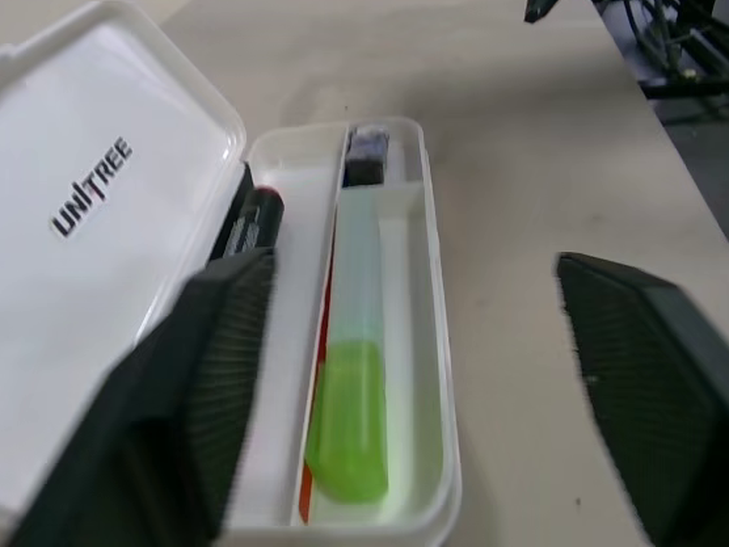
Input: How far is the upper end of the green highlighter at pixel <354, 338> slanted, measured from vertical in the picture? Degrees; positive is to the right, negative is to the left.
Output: 3
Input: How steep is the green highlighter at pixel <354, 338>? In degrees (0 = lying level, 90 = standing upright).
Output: 3 deg
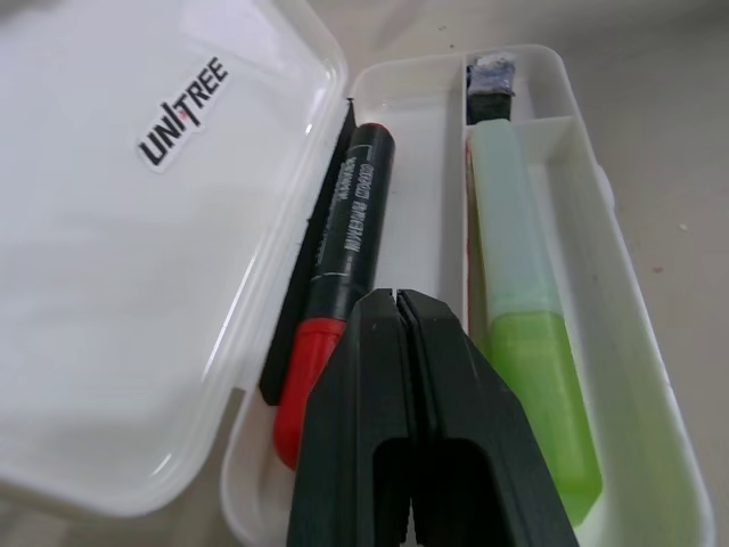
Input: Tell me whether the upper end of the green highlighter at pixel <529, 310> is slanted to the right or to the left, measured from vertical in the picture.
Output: left
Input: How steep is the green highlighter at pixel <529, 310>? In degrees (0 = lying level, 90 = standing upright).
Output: 2 deg
